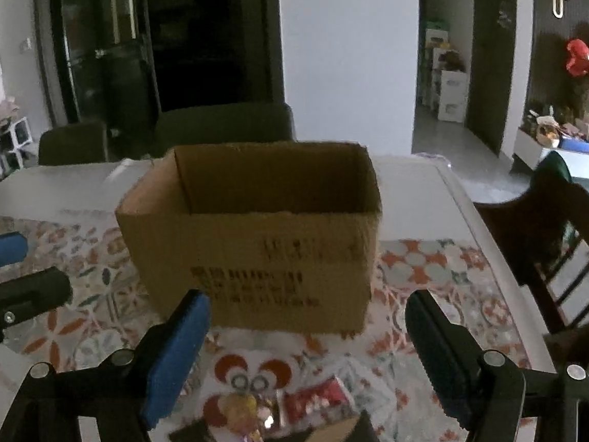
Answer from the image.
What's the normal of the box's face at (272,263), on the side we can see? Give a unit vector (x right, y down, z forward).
x=-0.10, y=0.59, z=-0.80
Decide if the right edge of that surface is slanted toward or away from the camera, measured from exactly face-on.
toward
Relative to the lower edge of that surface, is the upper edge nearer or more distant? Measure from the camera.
nearer
